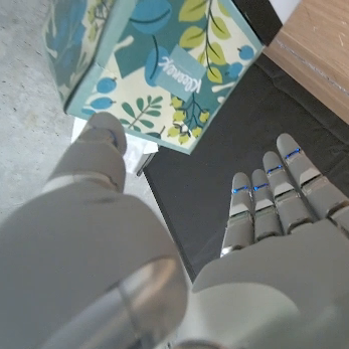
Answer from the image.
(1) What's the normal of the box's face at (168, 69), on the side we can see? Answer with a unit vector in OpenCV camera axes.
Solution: [0.38, 0.67, -0.63]
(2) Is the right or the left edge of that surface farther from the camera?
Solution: the right edge
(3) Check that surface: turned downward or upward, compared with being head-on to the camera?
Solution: downward
